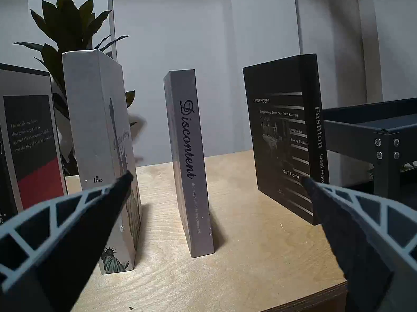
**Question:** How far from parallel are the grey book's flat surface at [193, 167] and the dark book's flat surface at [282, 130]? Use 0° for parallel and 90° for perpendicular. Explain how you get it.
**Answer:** Normal (right, down, forward): x=0.16, y=0.24, z=-0.96
Other normal: x=-0.94, y=0.22, z=-0.27
Result: 80 deg

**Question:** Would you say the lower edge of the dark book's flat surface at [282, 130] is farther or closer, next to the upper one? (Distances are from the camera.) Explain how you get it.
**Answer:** Normal (right, down, forward): x=-0.94, y=0.22, z=-0.27
Result: farther

